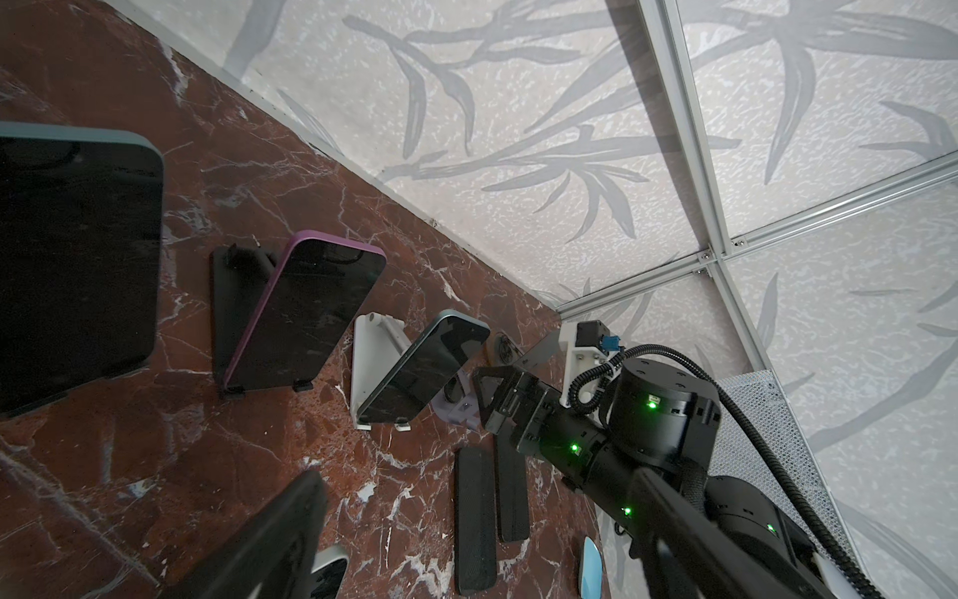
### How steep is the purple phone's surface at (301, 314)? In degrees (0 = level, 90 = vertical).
65 degrees

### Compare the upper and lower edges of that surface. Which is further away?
Lower

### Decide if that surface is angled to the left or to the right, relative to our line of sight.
Right

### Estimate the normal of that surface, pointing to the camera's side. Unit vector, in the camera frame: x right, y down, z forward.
(0.53, 0.70, -0.47)

